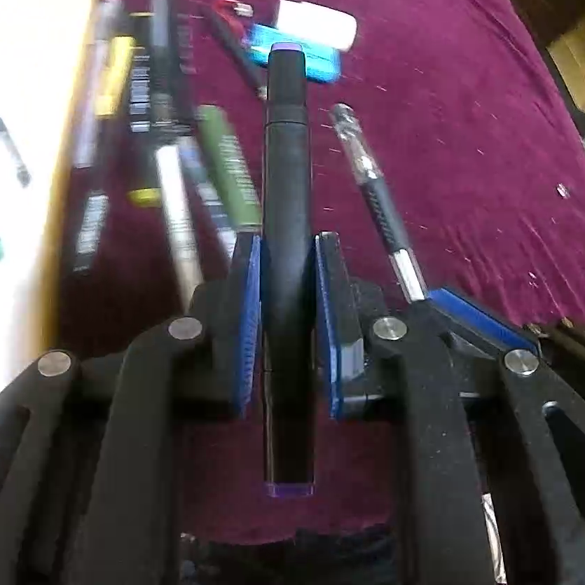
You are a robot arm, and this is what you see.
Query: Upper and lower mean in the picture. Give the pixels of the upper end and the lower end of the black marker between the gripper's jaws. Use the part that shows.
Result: (285,44) and (291,492)
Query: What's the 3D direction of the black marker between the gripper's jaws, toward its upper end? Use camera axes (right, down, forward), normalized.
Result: x=-0.02, y=-0.99, z=0.10
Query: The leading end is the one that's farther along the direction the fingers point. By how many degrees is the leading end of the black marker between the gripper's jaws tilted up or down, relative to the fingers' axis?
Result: 48° up
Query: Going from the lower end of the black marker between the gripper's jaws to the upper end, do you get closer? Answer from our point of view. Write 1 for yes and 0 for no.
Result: 0
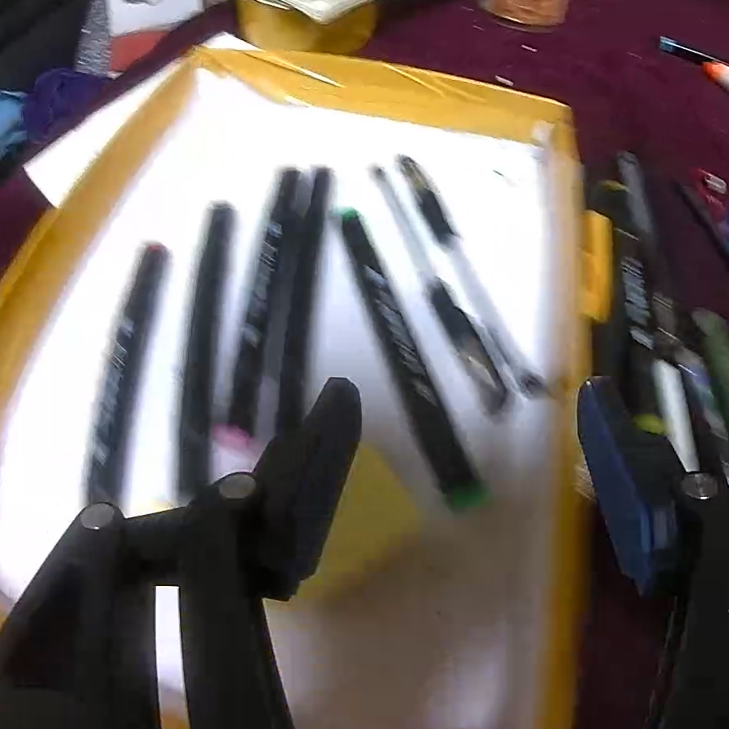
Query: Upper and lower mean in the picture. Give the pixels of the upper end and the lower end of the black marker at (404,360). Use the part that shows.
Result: (346,209) and (469,507)
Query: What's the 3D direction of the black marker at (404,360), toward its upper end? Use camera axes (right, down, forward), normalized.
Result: x=-0.32, y=-0.87, z=0.37
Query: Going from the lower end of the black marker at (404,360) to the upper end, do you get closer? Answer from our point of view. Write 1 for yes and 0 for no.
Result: 0
